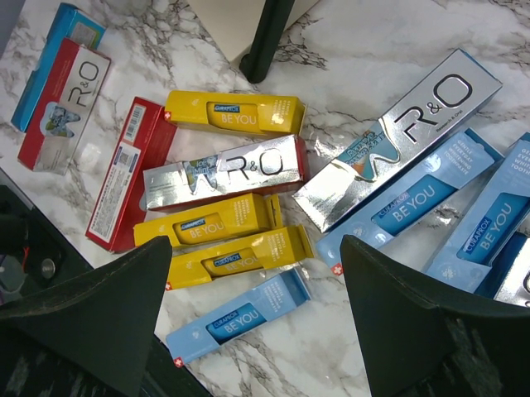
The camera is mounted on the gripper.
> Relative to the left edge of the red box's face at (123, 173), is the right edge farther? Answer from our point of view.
Nope
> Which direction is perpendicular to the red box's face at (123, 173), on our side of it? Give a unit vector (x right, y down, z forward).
[-0.36, -0.06, -0.93]
